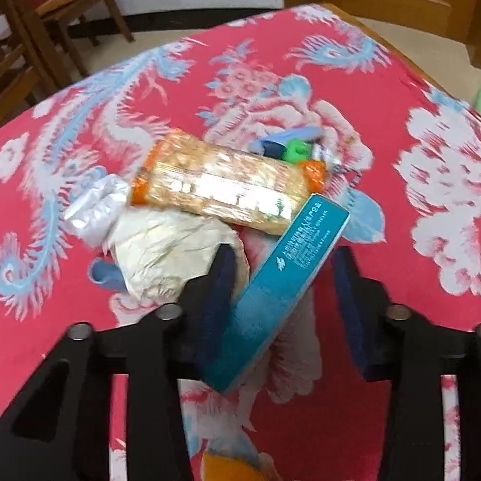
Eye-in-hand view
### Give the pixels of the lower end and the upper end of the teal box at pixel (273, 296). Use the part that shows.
(213, 388) and (329, 199)

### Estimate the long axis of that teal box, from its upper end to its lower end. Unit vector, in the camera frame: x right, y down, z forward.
(-0.55, 0.78, -0.30)

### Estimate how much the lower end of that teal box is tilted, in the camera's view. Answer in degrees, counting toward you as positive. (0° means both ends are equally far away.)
14

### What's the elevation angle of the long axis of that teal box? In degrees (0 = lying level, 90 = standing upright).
3°.

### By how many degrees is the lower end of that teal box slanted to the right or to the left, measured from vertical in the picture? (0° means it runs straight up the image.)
To the left by 31°.

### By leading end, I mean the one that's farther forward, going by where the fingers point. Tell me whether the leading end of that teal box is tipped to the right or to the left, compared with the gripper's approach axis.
To the right.

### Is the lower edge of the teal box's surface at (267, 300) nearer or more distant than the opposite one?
Nearer.

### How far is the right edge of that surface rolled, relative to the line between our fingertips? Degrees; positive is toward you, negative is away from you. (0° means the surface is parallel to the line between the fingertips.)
-1

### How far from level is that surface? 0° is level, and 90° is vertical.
6°.

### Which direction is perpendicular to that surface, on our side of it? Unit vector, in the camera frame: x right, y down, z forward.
(-0.09, -0.42, -0.91)

